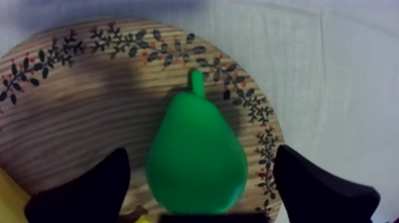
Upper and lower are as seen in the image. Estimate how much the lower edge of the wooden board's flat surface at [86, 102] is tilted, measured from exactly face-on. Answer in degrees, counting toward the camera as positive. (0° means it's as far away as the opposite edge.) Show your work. Normal (right, down, forward): [0.33, 0.31, -0.89]
Result: -16
